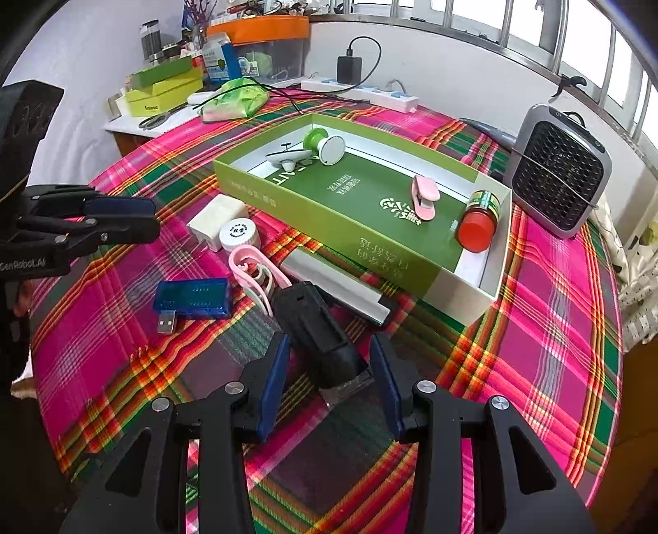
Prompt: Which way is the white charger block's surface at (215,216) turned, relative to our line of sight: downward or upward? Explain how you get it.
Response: Normal (right, down, forward): (0.02, -0.56, -0.83)
Result: up

